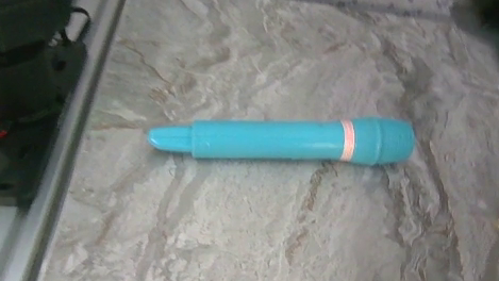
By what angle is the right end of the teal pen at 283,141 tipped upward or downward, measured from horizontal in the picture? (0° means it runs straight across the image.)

downward by 1 degree

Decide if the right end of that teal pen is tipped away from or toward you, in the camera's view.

away from me

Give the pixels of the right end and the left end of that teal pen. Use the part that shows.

414,143 and 149,139

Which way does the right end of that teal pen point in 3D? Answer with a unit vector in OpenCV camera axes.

[1.00, 0.01, 0.09]

